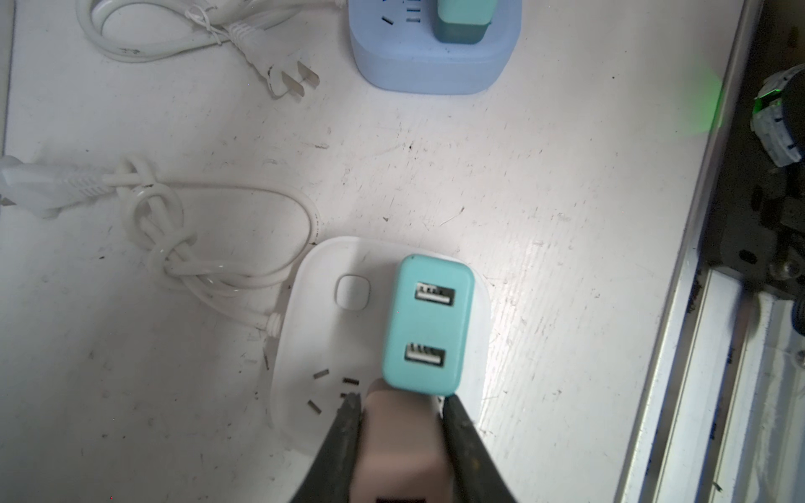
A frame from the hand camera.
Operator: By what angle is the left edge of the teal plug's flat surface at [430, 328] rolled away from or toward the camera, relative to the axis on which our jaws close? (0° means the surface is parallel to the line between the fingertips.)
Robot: toward the camera by 1 degree
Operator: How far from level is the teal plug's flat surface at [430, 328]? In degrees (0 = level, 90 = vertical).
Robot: 1 degree
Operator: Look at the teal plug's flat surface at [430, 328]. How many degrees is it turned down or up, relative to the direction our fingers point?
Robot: up by 35 degrees
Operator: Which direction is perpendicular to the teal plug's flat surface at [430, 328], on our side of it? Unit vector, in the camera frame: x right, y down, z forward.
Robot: [0.03, -0.13, -0.99]
